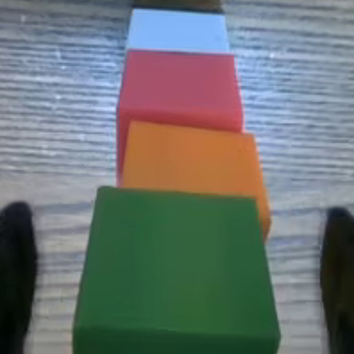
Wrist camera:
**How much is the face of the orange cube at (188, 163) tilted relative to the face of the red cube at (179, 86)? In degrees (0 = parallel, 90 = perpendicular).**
1°

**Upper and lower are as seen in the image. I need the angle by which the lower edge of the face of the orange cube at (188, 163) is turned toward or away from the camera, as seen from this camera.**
51° toward

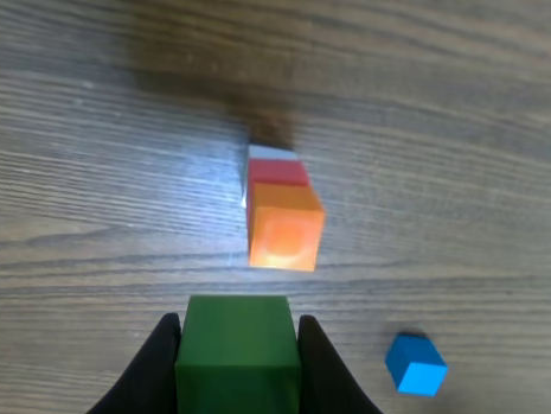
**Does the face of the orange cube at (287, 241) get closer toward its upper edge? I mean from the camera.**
yes

